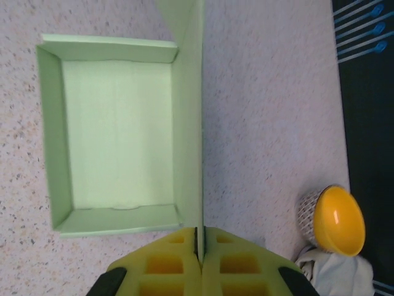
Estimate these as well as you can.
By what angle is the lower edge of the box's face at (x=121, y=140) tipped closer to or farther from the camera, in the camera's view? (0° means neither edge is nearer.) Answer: 5 degrees farther.
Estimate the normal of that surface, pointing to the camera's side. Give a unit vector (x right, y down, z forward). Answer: x=0.24, y=0.12, z=-0.96
